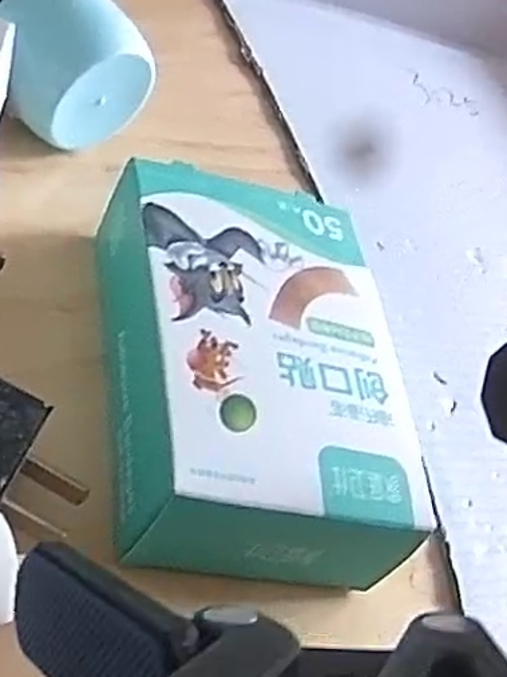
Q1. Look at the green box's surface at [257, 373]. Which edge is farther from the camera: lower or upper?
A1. The upper edge.

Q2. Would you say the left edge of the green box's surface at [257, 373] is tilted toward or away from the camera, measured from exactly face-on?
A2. Toward the camera.

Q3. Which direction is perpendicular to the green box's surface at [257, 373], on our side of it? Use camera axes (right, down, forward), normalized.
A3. (0.45, -0.60, -0.66)

